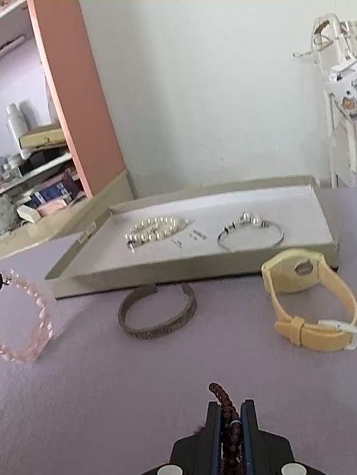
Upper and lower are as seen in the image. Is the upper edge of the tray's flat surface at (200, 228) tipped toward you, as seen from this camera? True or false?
False

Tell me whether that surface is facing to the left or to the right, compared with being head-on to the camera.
Left

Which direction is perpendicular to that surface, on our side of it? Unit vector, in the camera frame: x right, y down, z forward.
[-0.28, -0.85, -0.44]

